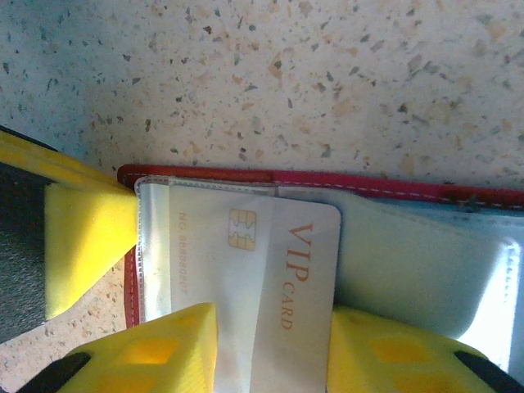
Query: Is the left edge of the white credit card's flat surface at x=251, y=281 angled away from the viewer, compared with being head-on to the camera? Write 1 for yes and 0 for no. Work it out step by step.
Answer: Normal (right, down, forward): [-0.44, 0.11, -0.89]
Result: 1
